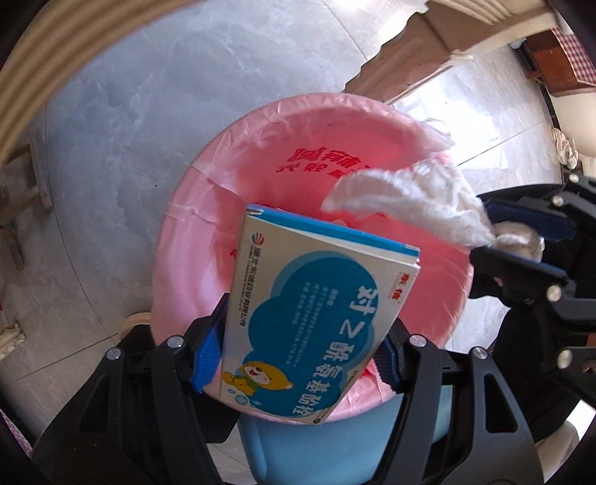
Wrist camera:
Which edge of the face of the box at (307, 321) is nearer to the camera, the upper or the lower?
Upper.
